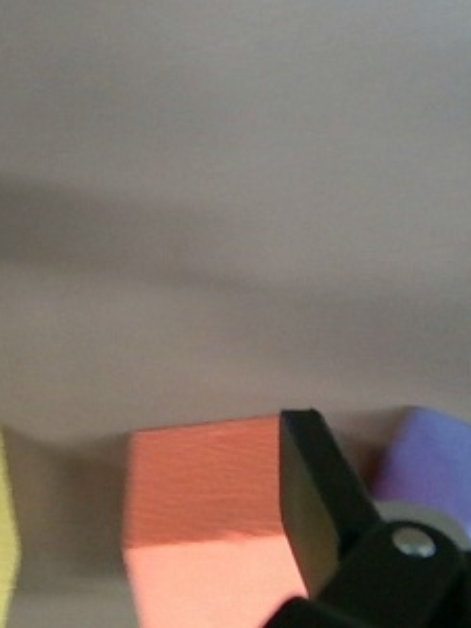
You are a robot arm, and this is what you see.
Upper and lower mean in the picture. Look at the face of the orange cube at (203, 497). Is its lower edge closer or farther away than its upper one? Closer.
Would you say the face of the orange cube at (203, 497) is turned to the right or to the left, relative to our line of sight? To the left.
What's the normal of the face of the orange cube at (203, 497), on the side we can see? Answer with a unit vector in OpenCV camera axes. x=-0.12, y=-0.87, z=-0.47
